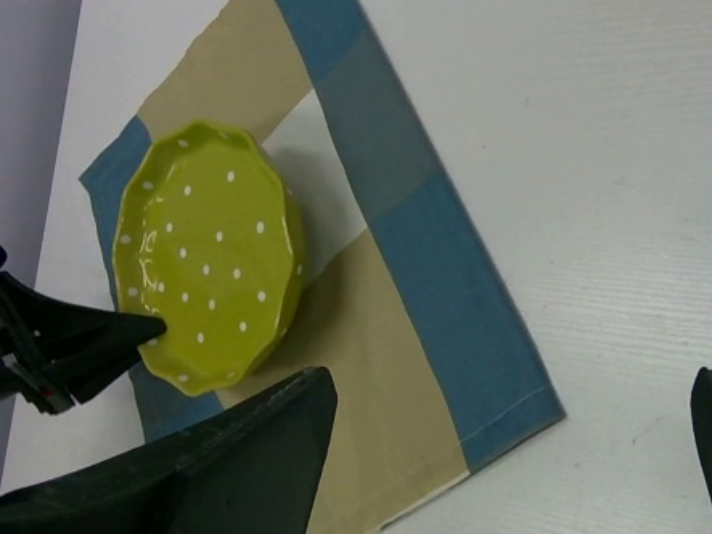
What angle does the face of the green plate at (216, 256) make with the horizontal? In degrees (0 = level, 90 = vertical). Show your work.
Normal (right, down, forward): (-0.61, -0.04, -0.79)
Up: (-0.69, -0.15, -0.71)
Result: 9°
